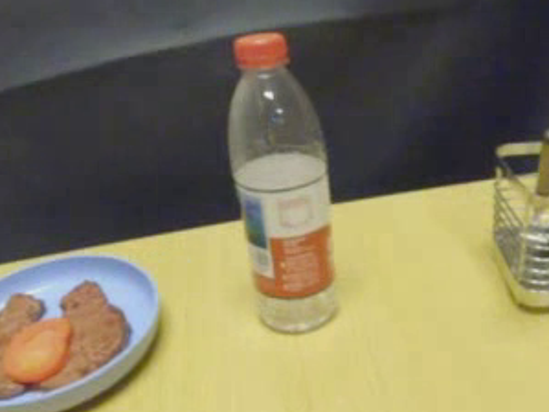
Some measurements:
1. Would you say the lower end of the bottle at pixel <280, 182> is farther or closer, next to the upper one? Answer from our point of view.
Farther
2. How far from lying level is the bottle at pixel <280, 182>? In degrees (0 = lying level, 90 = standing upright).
81°
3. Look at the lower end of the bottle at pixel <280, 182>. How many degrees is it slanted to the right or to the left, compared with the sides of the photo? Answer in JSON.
{"direction": "right", "degrees": 8}
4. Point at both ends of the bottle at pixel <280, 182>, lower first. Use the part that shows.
<297, 332> and <257, 34>
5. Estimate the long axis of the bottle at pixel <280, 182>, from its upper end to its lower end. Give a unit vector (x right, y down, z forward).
[0.10, 0.95, 0.31]
